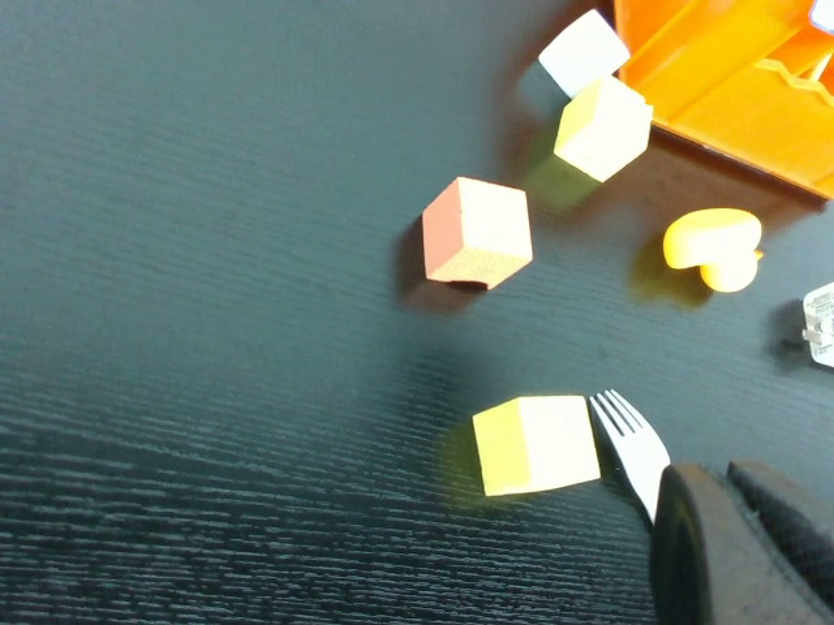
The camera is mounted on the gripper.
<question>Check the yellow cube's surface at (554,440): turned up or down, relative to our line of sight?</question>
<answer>Up</answer>
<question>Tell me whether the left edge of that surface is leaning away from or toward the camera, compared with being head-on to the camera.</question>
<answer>Toward</answer>
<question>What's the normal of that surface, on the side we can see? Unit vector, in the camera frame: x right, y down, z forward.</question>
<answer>(0.48, -0.32, -0.81)</answer>
